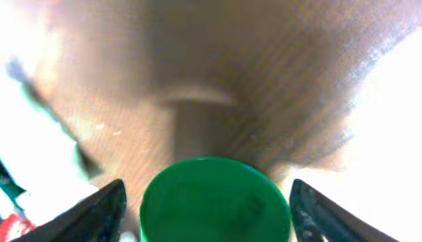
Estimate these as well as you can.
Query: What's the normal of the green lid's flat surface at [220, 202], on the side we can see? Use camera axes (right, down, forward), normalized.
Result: (0.03, -0.51, -0.86)
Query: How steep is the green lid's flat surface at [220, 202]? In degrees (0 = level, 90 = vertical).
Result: 61°
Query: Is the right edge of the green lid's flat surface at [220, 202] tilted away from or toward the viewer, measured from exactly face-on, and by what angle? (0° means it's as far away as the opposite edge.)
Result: 4° away from the viewer
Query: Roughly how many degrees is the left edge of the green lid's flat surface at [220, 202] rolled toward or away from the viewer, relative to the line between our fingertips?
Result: 1° toward the viewer
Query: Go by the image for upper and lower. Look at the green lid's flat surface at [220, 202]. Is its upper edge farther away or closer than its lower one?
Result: farther away
